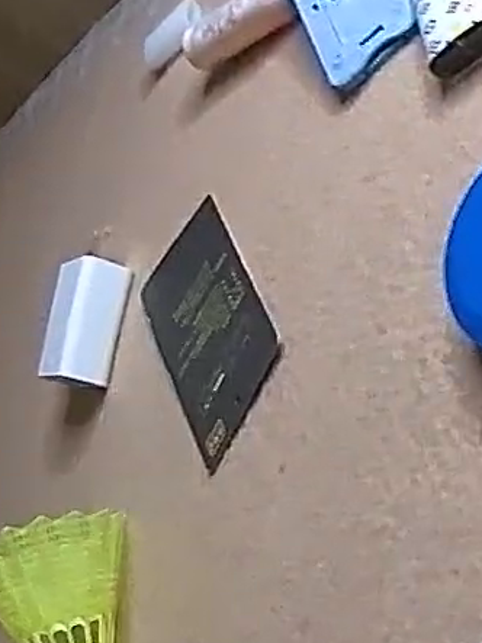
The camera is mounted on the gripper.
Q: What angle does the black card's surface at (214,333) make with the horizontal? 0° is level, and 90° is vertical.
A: 0 degrees.
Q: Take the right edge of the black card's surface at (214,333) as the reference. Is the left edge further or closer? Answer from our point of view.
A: Further.
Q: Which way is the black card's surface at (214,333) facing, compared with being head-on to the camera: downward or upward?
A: Upward.
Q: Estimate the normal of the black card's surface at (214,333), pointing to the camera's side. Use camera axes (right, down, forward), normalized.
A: [-0.83, -0.27, -0.49]
